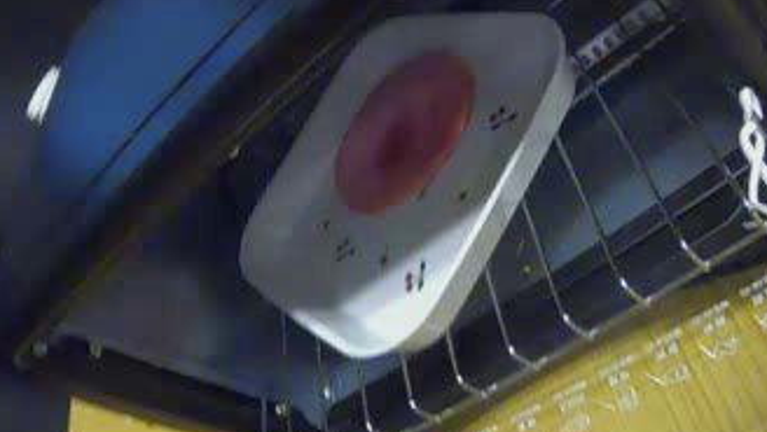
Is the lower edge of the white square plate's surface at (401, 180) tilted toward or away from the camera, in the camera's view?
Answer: toward
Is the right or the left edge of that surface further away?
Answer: left
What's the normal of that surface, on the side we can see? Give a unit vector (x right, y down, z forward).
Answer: (-0.67, -0.37, -0.64)
